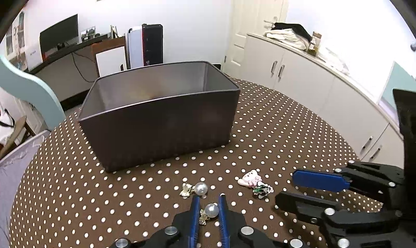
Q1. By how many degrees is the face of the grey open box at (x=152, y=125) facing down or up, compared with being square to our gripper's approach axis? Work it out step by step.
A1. Normal (right, down, forward): [0.37, 0.60, -0.71]
Fingers: [0.00, -0.04, 1.00]
Result: 38° down.

